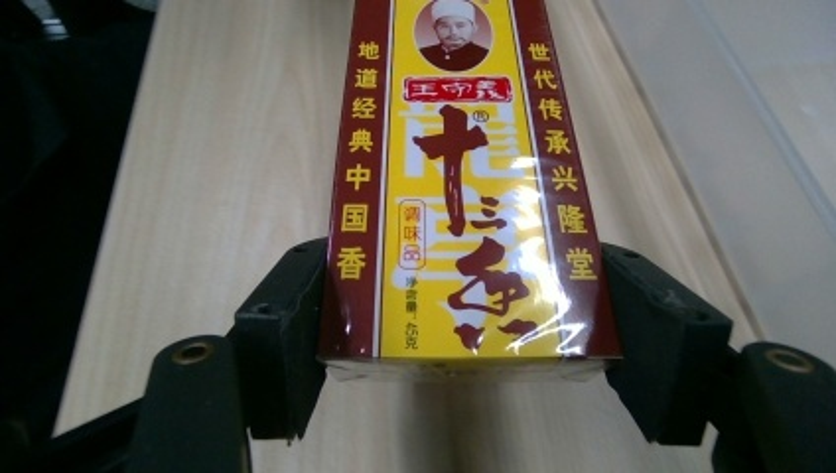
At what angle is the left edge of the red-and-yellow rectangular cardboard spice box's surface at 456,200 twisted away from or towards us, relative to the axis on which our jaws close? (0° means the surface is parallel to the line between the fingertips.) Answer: Away by 1°.
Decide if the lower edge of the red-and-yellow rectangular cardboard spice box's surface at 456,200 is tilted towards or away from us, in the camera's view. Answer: Towards.
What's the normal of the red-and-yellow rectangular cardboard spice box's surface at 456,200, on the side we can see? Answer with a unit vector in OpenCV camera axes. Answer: x=-0.01, y=-0.43, z=-0.90
